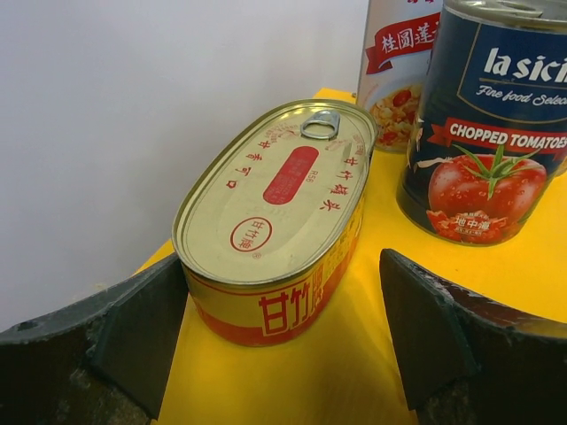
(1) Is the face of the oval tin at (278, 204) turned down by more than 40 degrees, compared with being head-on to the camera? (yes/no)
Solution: No.
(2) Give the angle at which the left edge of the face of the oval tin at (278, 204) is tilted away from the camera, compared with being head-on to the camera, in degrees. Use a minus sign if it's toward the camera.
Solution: 6
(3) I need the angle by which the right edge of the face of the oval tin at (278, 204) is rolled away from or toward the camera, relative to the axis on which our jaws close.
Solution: Toward by 3 degrees.
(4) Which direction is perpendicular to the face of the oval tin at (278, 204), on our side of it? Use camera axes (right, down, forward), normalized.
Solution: (-0.06, -0.75, -0.66)
